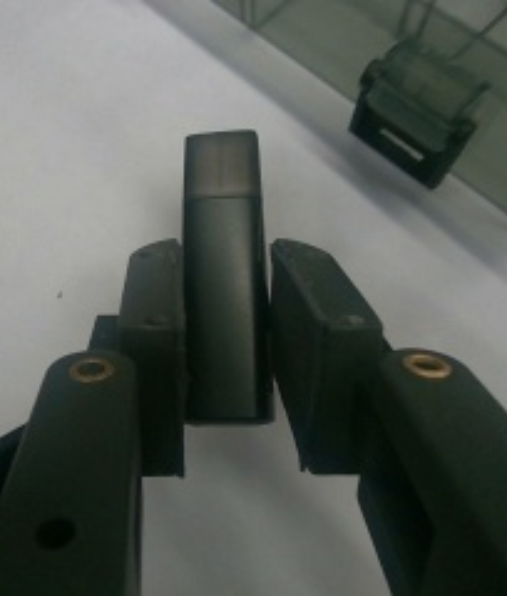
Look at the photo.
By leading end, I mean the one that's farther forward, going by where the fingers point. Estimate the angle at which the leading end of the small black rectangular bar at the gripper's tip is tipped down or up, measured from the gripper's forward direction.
54 degrees up

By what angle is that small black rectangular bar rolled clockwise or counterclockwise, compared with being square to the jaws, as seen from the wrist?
1 degree counterclockwise

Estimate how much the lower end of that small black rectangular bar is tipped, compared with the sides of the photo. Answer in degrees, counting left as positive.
-2

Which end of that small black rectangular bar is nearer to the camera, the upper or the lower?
Lower

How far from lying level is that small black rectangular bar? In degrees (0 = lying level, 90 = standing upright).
0 degrees

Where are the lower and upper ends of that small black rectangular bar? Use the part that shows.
231,423 and 221,133

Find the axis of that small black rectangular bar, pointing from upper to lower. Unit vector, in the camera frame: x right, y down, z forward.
(0.05, 0.95, -0.31)

